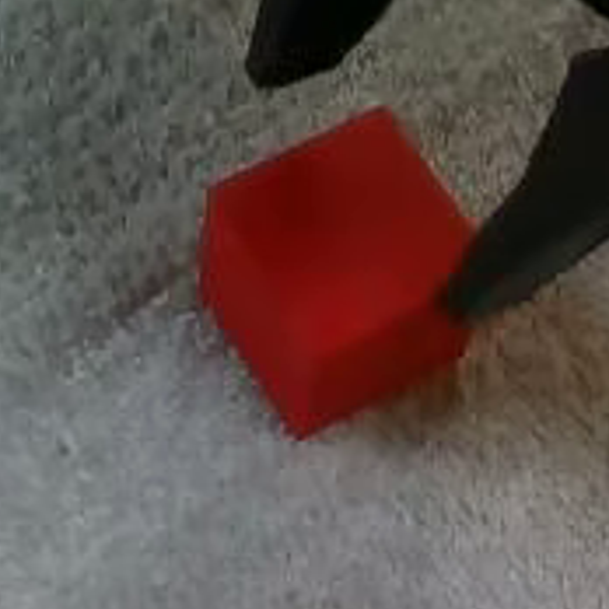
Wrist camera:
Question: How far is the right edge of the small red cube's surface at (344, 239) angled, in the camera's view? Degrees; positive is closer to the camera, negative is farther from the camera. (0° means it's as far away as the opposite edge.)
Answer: -6

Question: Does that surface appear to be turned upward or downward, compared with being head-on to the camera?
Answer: up

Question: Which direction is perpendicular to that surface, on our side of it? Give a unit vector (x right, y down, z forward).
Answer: x=0.08, y=-0.42, z=-0.90

